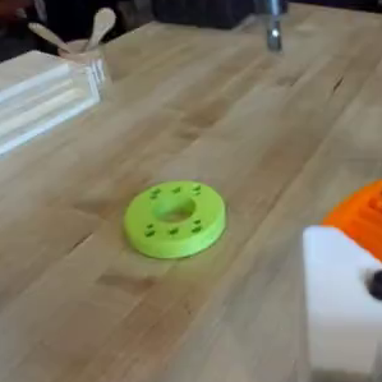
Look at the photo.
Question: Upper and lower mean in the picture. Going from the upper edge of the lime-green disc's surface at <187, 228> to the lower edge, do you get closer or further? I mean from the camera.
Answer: closer

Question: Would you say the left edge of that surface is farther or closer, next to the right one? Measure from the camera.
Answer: farther

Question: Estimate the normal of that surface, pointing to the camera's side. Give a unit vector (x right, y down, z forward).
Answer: [-0.14, -0.78, -0.61]

